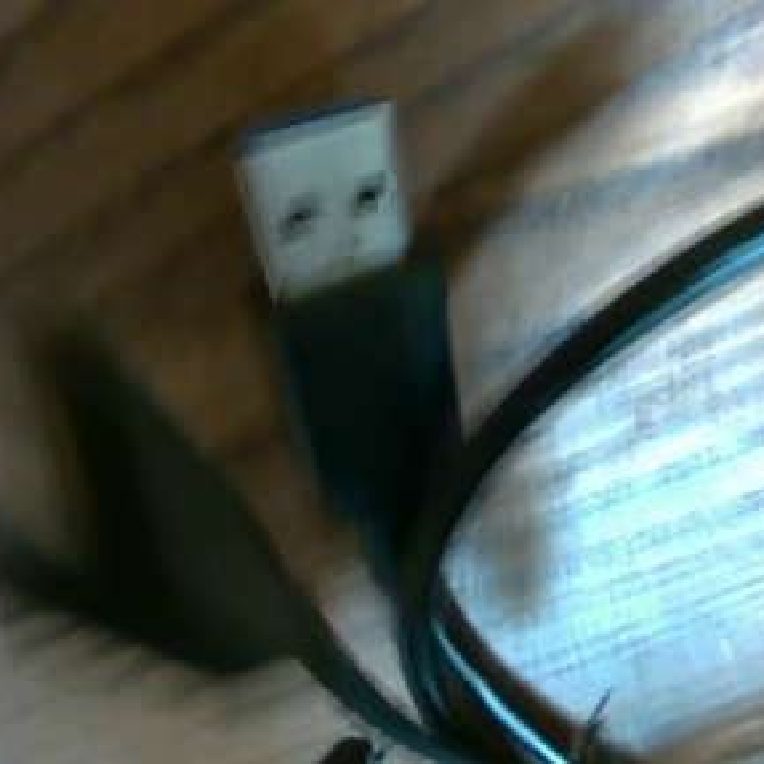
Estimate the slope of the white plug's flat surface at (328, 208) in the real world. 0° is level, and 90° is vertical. 5°.
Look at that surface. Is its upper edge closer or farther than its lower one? Closer.
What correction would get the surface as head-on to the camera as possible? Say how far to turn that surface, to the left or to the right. Turn it 2° left.
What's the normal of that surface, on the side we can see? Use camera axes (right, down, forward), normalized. [0.08, 0.40, -0.91]
